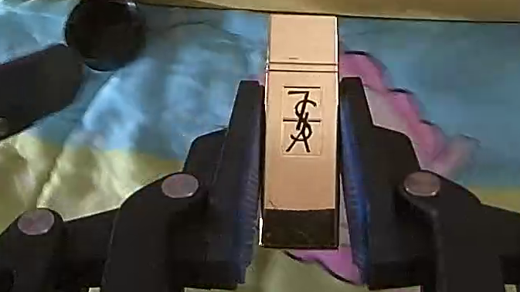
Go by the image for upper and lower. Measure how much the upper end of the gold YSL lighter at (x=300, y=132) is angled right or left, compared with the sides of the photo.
0 degrees
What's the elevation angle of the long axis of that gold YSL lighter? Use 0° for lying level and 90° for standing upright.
10 degrees
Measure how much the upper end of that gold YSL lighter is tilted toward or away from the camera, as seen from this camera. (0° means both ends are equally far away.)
10 degrees away
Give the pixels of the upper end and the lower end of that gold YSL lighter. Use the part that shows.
(x=299, y=15) and (x=300, y=249)
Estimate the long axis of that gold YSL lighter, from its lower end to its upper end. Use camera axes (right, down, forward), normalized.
x=0.03, y=-0.99, z=0.14
